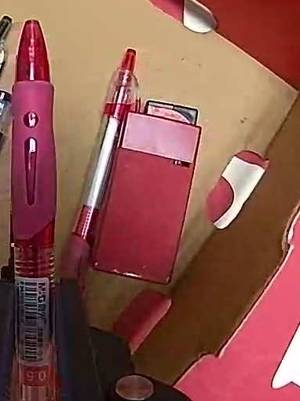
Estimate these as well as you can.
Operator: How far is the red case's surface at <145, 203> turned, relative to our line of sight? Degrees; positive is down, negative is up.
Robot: 0
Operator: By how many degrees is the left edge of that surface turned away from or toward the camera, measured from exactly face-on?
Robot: 5 deg toward the camera.
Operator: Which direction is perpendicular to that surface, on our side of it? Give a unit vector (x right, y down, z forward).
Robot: [0.09, 0.00, -1.00]
